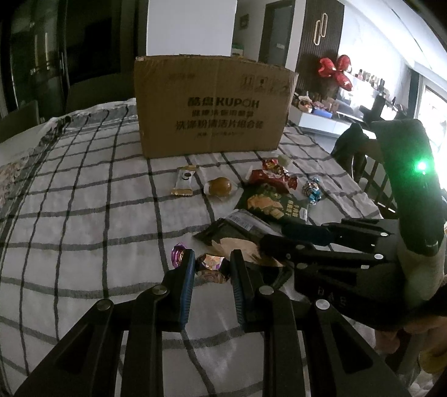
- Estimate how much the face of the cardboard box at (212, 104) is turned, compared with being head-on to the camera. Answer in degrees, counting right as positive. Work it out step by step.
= Normal (right, down, forward): x=0.28, y=0.72, z=-0.64
Result: 15
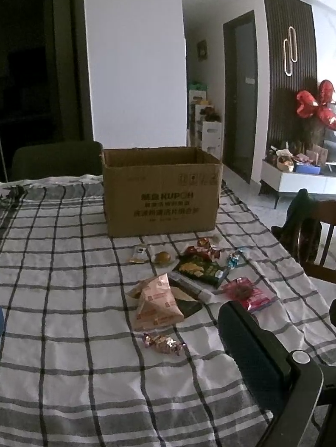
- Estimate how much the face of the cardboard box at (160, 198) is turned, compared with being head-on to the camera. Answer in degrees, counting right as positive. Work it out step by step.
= Normal (right, down, forward): x=0.22, y=0.51, z=-0.83
Result: 13
